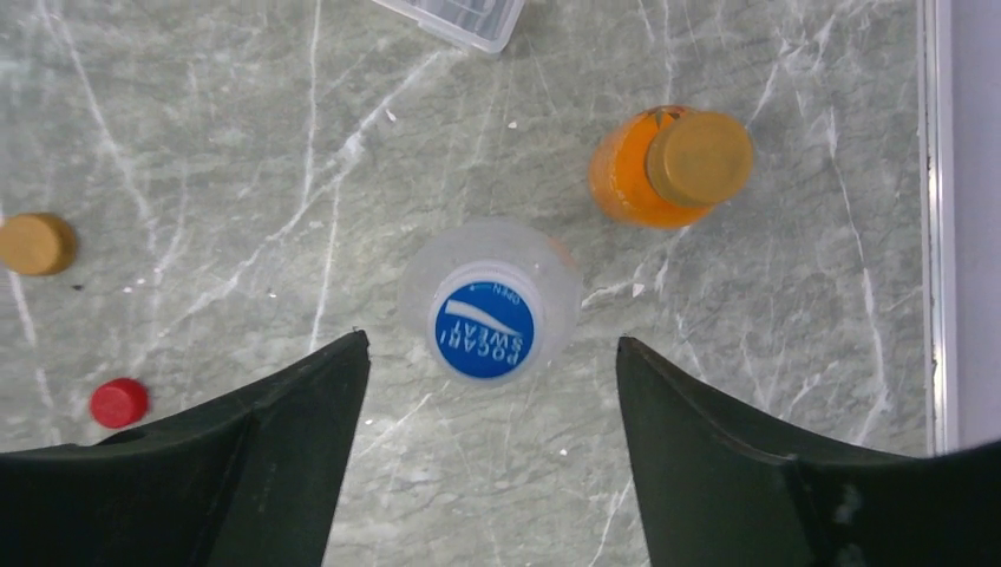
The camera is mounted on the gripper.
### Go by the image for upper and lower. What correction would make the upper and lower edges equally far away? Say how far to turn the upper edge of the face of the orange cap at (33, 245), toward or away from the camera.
Turn it away from the camera by 7°

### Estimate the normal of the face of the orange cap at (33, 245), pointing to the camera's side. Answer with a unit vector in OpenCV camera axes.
[-0.03, 0.15, -0.99]

